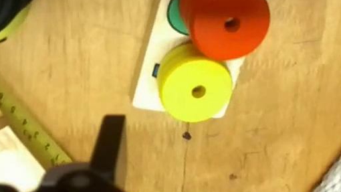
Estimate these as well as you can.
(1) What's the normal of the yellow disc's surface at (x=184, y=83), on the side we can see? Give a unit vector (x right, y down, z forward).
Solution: (0.17, 0.45, -0.88)
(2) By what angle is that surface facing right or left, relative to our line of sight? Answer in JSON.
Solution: {"direction": "right", "degrees": 13}
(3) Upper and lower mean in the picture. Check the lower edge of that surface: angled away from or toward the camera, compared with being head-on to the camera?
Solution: Away.
